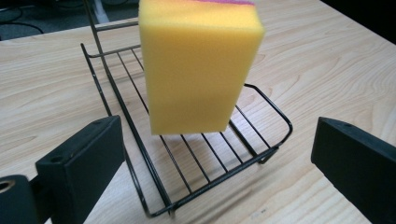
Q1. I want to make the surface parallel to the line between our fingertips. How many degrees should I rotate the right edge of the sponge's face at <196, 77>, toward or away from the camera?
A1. turn it 7 degrees toward the camera

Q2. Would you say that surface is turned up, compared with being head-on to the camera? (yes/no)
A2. no

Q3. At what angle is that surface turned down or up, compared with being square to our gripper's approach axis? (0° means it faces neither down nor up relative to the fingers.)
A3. 35 degrees down

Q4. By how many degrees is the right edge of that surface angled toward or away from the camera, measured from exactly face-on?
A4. 10 degrees away

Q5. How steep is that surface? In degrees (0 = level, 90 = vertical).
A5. 88 degrees

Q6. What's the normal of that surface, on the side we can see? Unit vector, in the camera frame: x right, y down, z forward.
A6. (0.13, 0.79, -0.60)

